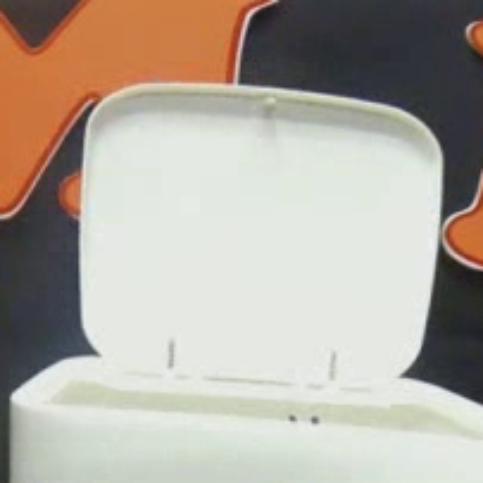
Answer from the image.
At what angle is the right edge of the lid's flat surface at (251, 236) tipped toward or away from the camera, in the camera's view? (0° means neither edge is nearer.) away from the camera by 4 degrees
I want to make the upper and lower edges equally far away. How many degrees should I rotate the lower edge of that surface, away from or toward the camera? turn it away from the camera by 1 degree
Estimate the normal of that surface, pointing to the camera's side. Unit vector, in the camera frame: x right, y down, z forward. x=0.06, y=-0.02, z=-1.00
